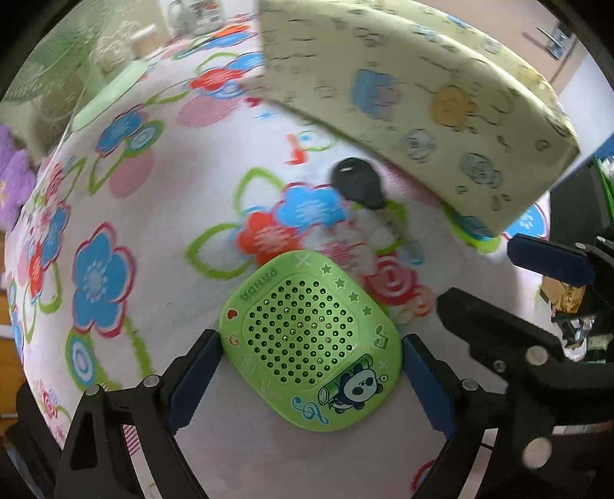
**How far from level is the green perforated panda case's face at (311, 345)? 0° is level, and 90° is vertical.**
2°

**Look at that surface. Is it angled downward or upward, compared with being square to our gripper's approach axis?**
upward

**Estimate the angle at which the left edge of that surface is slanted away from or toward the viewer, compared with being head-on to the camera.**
0°

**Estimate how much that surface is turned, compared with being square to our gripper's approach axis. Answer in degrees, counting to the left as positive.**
1

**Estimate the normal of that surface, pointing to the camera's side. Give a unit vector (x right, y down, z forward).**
[-0.01, -0.37, -0.93]

